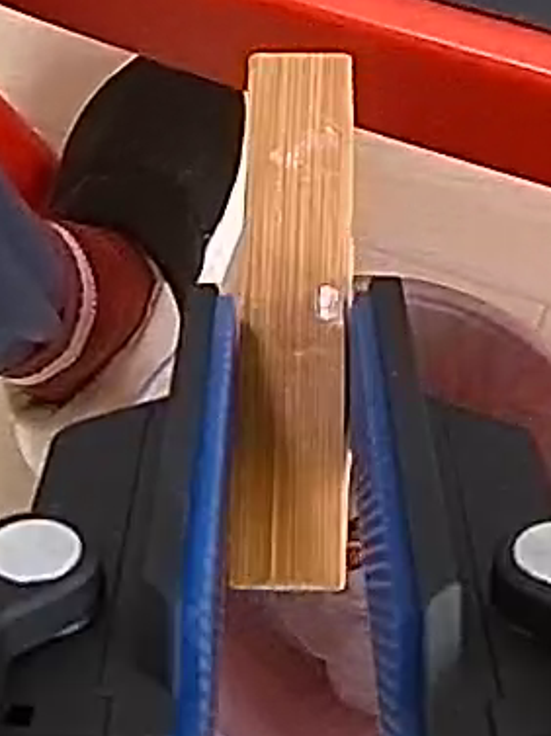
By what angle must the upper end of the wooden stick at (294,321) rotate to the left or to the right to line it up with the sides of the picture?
Turn it 2° left.
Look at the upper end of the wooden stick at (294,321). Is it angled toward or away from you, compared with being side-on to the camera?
Away.
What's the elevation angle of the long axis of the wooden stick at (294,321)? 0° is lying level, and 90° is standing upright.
0°.
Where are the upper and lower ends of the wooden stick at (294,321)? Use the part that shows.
(303,53) and (284,589)
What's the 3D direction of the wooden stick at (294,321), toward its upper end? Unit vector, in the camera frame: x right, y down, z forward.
(0.04, -0.98, 0.21)
